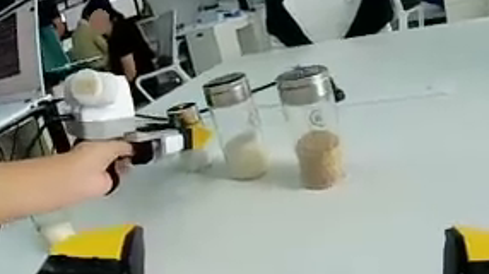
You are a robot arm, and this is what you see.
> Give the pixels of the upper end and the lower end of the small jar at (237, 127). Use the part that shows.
(224, 75) and (252, 179)
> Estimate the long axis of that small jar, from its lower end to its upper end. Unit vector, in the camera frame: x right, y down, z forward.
(-0.24, -0.90, -0.36)
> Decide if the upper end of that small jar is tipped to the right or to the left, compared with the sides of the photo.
Left
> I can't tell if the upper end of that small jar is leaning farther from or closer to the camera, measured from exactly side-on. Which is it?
Closer
